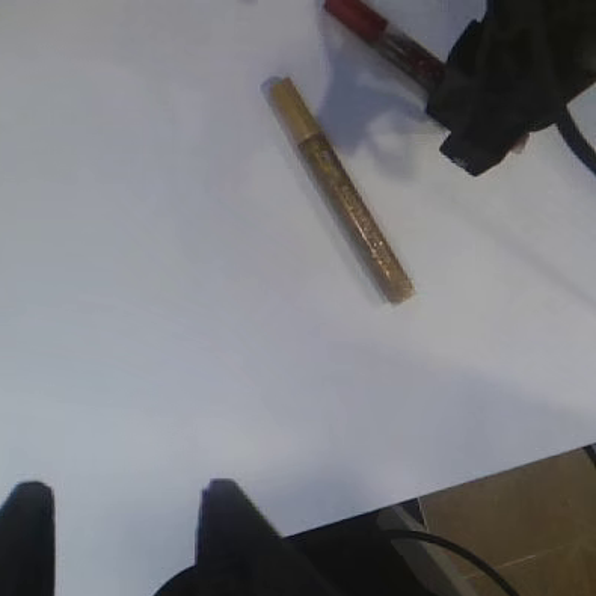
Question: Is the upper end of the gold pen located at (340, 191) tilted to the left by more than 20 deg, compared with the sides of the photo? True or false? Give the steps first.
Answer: Ends: upper (275, 82); lower (405, 300)
Result: True

